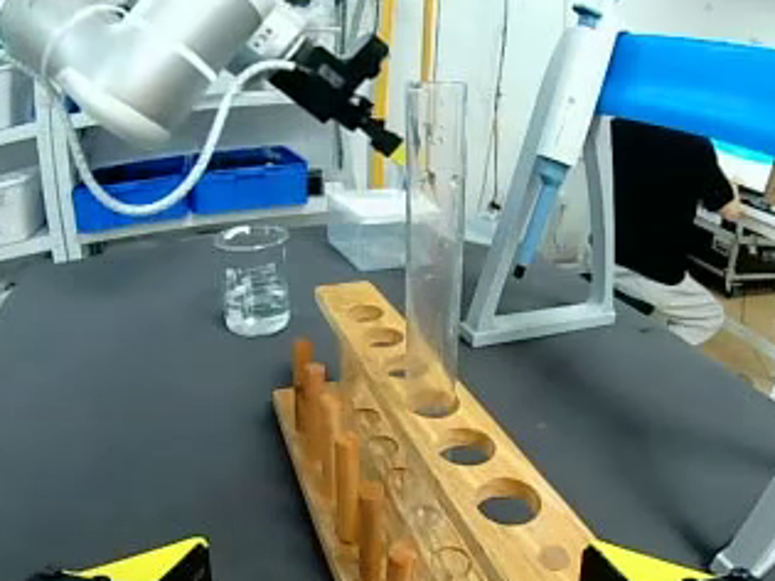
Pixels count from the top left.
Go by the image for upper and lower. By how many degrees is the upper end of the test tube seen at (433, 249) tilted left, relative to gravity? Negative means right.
2
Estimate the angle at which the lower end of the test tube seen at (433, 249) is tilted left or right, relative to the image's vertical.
1° left.
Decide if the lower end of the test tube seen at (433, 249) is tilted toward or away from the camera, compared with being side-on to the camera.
Away.
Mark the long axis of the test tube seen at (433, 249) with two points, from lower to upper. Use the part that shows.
(429, 417) and (435, 82)
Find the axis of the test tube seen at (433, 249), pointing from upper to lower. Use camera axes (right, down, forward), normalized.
[0.02, 0.93, 0.36]
